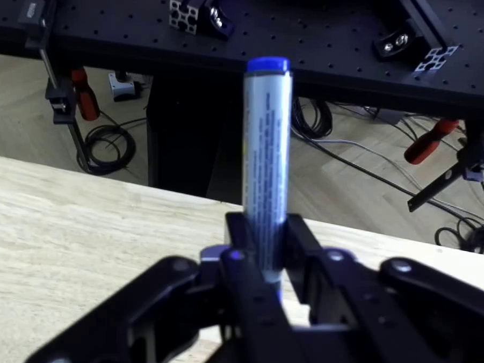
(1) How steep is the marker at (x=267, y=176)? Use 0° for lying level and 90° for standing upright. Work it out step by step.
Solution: Ends: upper (x=267, y=57); lower (x=267, y=292)
Axis, lower to upper (right, down, forward): (-0.02, -0.98, -0.20)
Up: (0.20, -0.49, -0.85)
Result: 41 degrees
